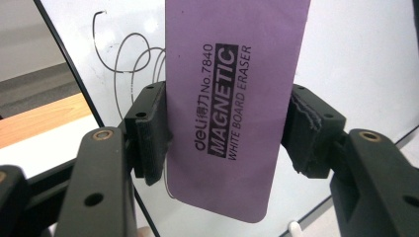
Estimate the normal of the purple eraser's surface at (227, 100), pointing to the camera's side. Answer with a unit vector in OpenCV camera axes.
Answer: x=-0.24, y=0.26, z=-0.94
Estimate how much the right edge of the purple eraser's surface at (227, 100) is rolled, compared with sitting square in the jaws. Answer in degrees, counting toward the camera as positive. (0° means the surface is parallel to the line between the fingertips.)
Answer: 14
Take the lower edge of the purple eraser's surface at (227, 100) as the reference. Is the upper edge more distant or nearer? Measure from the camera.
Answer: nearer
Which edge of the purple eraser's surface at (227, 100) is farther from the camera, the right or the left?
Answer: left
